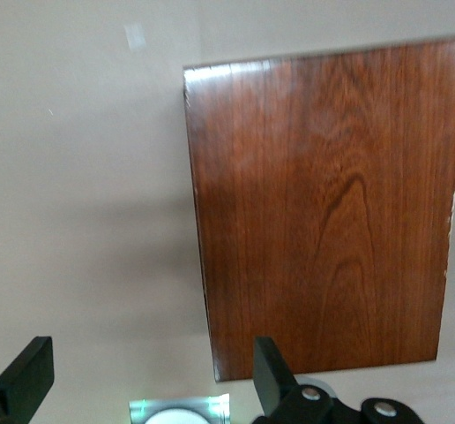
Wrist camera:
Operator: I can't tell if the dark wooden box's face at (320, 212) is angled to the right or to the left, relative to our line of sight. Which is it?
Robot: Right
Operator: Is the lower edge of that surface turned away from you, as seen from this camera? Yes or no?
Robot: Yes
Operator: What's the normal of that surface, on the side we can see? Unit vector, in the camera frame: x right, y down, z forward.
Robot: [0.15, 0.26, -0.95]
